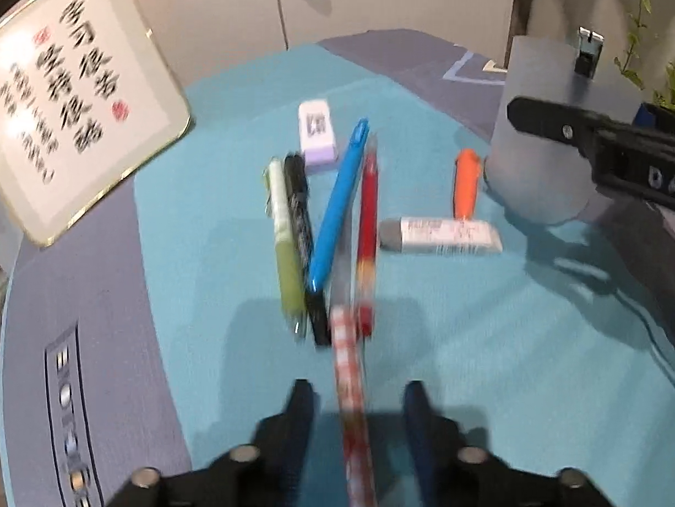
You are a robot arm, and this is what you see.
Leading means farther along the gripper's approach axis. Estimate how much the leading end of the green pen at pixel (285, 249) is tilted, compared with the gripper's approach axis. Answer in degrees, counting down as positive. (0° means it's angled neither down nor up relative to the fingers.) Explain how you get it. Ends: upper (274, 158); lower (299, 339)
Axis, lower to upper (right, down, forward): [-0.20, -0.77, 0.60]
Fingers: [0.06, -0.11, 0.99]
Result: -46
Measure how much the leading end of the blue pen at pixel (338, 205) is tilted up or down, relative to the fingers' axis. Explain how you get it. Ends: upper (366, 118); lower (312, 293)
Axis, lower to upper (right, down, forward): [0.22, -0.82, 0.53]
Fingers: [0.06, -0.11, 0.99]
Result: up by 50°
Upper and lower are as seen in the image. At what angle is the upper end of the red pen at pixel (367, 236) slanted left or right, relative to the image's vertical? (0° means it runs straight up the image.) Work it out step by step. Ends: upper (371, 135); lower (363, 338)
Result: right by 2°
